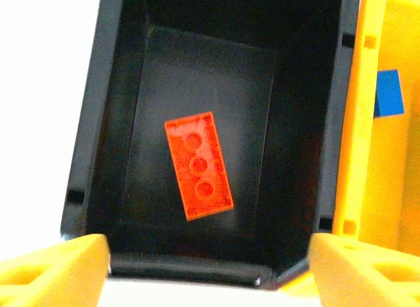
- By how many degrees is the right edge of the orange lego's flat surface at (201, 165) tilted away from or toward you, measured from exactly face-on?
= 5 degrees away from me.
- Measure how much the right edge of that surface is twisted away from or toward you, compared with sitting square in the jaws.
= 6 degrees away from me.
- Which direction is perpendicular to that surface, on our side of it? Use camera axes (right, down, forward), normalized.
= x=0.12, y=-0.01, z=-0.99
